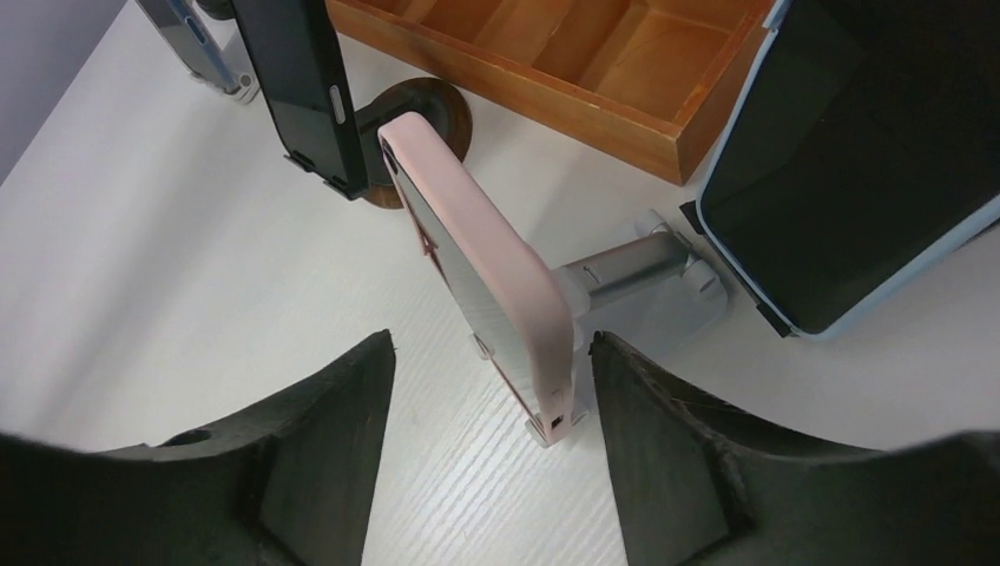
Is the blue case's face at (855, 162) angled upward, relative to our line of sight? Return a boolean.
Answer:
false
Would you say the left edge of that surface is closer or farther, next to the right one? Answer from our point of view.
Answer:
farther
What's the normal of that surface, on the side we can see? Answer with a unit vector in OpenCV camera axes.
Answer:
x=-0.88, y=0.42, z=-0.19
